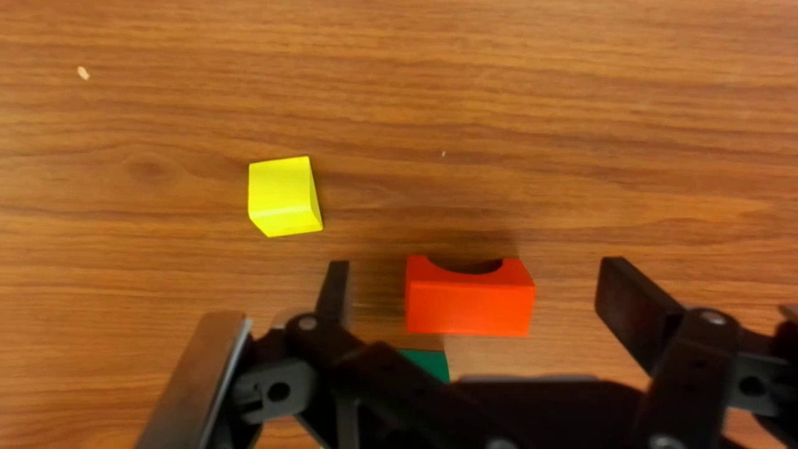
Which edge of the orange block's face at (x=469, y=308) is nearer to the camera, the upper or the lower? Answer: Upper.
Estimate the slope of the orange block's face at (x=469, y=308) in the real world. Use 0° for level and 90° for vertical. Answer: 3°.
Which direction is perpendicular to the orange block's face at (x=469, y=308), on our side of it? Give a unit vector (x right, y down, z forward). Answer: x=-0.05, y=0.37, z=-0.93
